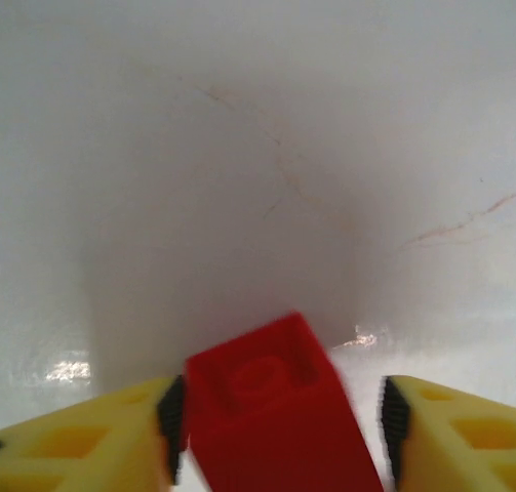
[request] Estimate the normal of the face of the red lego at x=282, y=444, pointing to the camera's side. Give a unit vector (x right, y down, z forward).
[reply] [0.16, 0.22, -0.96]
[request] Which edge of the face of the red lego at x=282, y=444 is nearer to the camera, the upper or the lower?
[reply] the upper edge
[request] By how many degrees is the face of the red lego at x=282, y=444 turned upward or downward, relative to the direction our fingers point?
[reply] upward by 12°
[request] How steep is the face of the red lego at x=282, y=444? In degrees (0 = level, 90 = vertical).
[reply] 1°
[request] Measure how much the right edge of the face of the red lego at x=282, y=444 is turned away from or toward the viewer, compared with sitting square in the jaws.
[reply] away from the viewer by 12°
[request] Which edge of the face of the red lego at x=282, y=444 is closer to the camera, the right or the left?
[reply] the left edge
